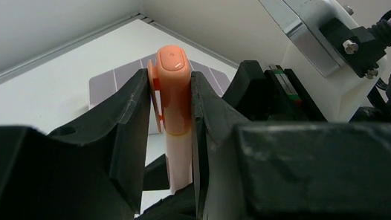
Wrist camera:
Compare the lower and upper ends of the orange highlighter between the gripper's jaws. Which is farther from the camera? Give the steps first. Ends: upper x=169, y=45; lower x=182, y=192
Axis, lower to upper (right, down, forward): x=-0.02, y=-0.69, z=-0.72
Result: The lower end.
